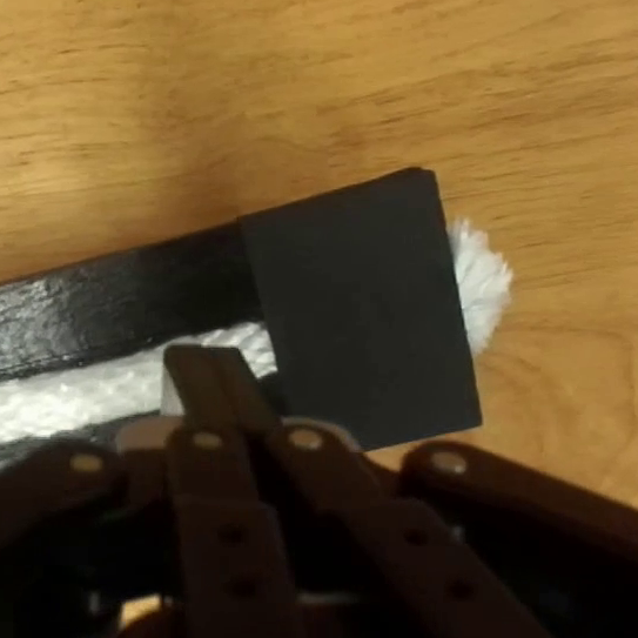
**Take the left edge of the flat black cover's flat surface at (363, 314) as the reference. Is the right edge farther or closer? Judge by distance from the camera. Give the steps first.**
Normal (right, down, forward): x=0.21, y=0.17, z=-0.96
Result: farther

